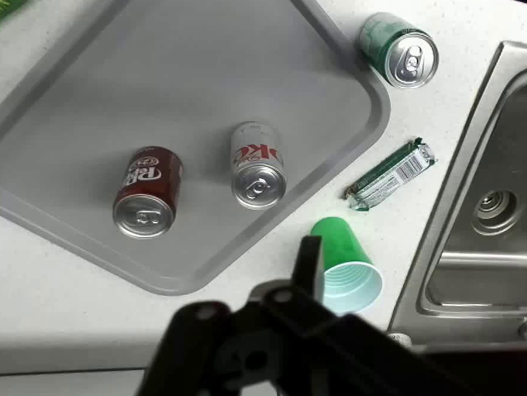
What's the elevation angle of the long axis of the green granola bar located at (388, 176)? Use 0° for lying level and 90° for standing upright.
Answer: 0 degrees
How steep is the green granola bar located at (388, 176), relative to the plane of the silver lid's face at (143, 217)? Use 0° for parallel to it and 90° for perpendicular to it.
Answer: 1 degree
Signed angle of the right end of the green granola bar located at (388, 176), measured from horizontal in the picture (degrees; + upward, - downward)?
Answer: 37
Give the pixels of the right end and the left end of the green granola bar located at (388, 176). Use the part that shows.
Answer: (428, 146) and (349, 206)
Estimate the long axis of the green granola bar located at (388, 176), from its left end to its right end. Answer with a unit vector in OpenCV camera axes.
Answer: (0.73, -0.60, -0.32)
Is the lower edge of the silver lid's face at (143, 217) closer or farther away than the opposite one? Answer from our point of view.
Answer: farther away
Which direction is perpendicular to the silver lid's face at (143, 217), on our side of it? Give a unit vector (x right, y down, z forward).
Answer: (0.04, 0.53, -0.84)
